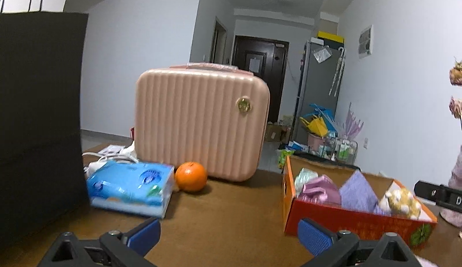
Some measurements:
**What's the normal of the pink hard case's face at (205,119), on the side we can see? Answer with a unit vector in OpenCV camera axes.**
x=-0.16, y=0.19, z=-0.97

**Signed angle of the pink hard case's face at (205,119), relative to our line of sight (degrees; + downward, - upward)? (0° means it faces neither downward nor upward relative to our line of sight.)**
8

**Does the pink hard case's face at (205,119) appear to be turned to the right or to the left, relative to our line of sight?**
left

